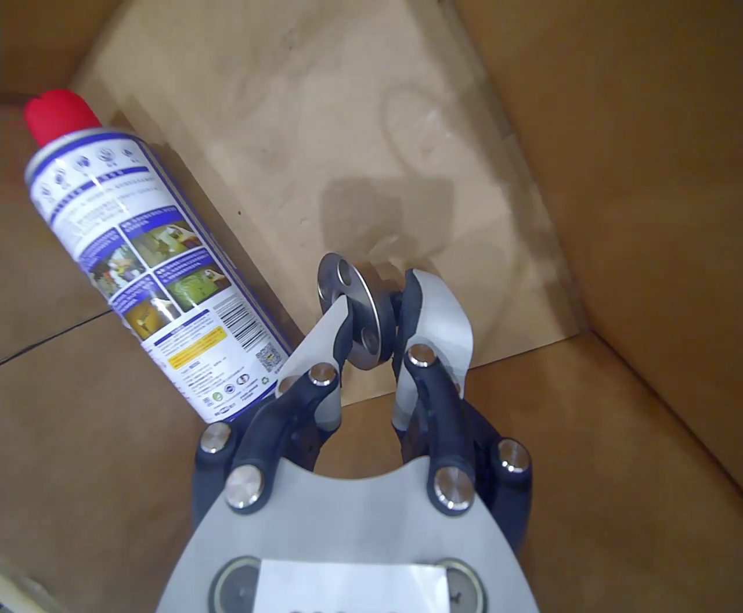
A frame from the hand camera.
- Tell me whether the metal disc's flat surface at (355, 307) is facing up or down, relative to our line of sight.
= Down
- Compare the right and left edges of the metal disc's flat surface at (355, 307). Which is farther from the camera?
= Left
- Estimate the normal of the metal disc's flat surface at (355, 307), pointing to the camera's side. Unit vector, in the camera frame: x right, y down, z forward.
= (-0.77, 0.21, -0.60)
